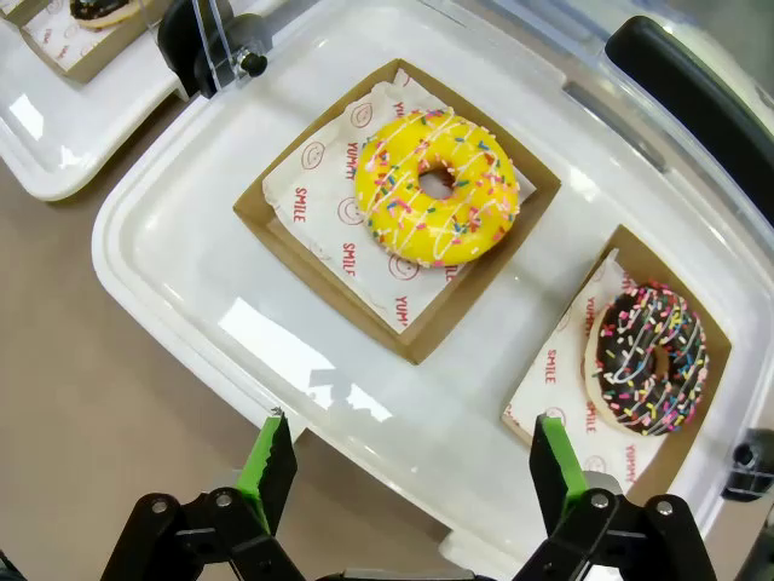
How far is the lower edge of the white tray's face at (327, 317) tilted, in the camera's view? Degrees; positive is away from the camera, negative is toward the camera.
-7
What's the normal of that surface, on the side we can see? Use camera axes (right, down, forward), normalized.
(0.12, -0.19, -0.97)
